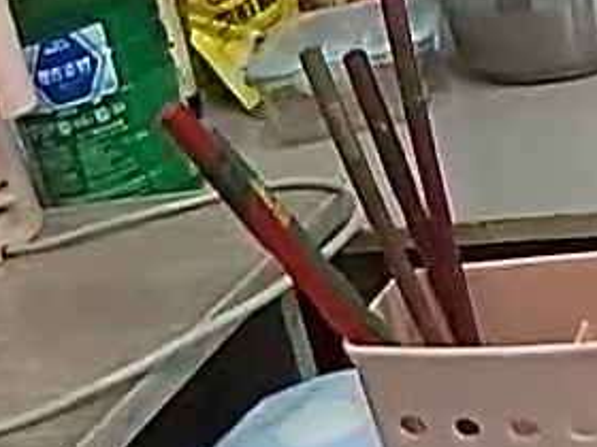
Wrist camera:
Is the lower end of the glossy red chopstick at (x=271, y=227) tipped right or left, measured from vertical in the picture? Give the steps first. Ends: lower (x=375, y=351); upper (x=169, y=103)
Result: right
